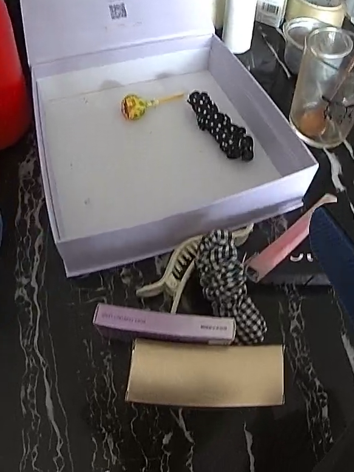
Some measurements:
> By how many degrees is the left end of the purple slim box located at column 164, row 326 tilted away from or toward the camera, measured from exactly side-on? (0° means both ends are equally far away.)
0°
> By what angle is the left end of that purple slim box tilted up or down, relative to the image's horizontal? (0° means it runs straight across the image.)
8° up
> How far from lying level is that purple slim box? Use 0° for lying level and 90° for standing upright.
0°
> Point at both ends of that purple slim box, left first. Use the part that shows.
column 93, row 313 and column 236, row 333
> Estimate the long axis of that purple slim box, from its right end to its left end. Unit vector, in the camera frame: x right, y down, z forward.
(-0.99, -0.14, 0.01)
